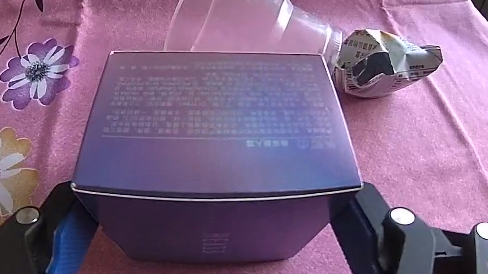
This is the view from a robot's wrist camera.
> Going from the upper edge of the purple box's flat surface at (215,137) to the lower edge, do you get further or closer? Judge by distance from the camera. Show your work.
Normal (right, down, forward): [0.09, -0.52, -0.85]
Result: closer
